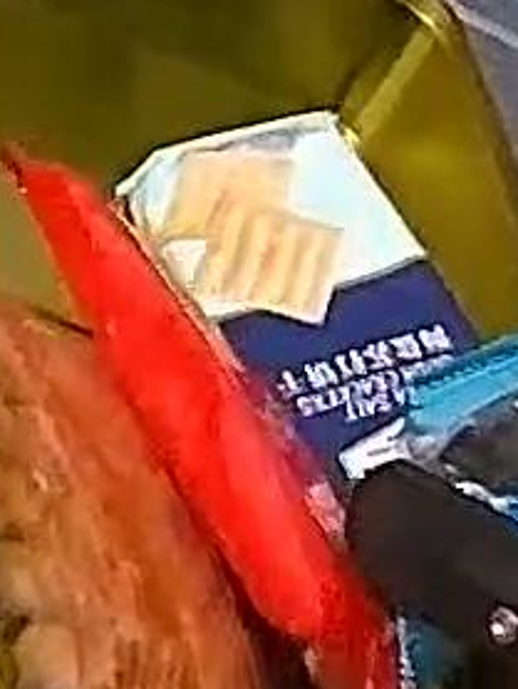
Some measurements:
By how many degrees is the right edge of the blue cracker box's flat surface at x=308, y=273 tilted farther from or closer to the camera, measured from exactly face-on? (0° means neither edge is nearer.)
8 degrees farther from the camera.
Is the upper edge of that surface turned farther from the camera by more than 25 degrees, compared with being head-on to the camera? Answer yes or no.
Yes.
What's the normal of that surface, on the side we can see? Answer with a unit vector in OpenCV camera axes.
x=0.08, y=-0.69, z=-0.72
